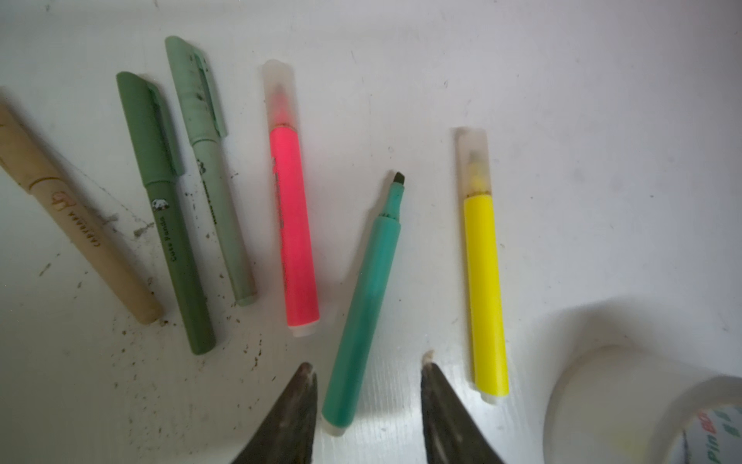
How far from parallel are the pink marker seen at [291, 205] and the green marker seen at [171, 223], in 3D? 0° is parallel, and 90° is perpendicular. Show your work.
Ends: upper [276, 60]; lower [305, 335]
Axis, lower to upper (right, down, forward): (-0.15, -0.98, 0.13)
Other ends: upper [134, 73]; lower [203, 353]
Other axis, lower to upper: (-0.31, -0.95, 0.08)
Result: 10 degrees
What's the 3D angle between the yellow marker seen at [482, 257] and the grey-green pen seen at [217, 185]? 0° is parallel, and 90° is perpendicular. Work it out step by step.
Ends: lower [491, 401]; upper [473, 126]
Axis, upper to lower (right, down, forward): (0.01, 0.99, -0.14)
Other ends: upper [182, 36]; lower [246, 305]
Other axis, lower to upper: (-0.30, -0.95, 0.10)
Result: 17 degrees
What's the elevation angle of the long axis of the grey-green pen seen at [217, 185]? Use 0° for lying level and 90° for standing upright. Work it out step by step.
Ends: upper [182, 36]; lower [246, 305]
Axis, lower to upper (right, down, forward): (-0.30, -0.95, 0.10)
Up: (0.09, -0.14, -0.99)
Result: 0 degrees
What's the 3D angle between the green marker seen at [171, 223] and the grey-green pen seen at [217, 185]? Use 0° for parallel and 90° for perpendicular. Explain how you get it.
Ends: lower [203, 353]; upper [134, 73]
Axis, upper to lower (right, down, forward): (0.31, 0.95, -0.08)
Other ends: upper [182, 36]; lower [246, 305]
Other axis, lower to upper: (-0.30, -0.95, 0.10)
Result: 1 degree
